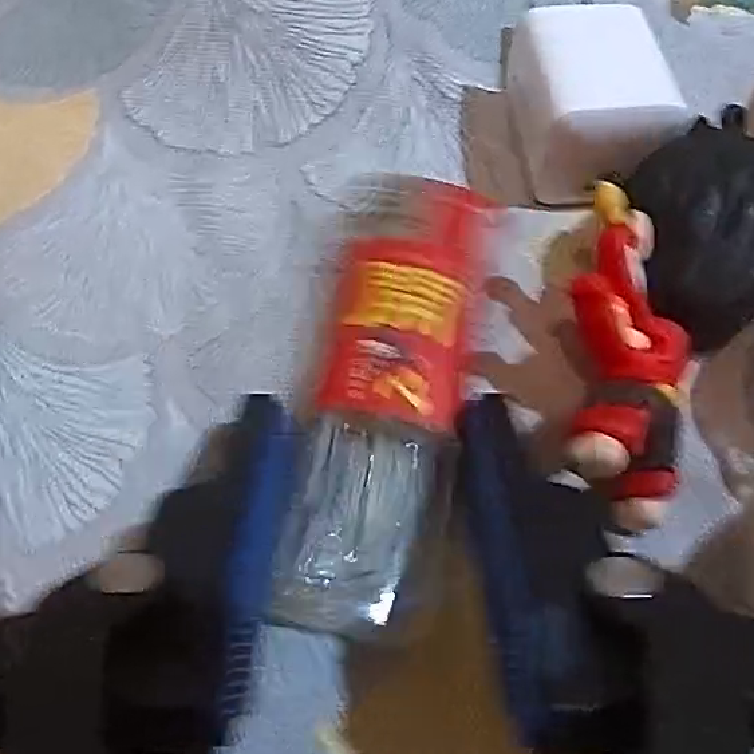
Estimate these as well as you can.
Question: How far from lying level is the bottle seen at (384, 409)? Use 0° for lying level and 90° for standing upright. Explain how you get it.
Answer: Ends: upper (427, 180); lower (339, 636)
Axis, lower to upper (right, down, forward): [0.18, -0.92, 0.34]
Up: [0.00, -0.43, -0.90]
Result: 5 degrees

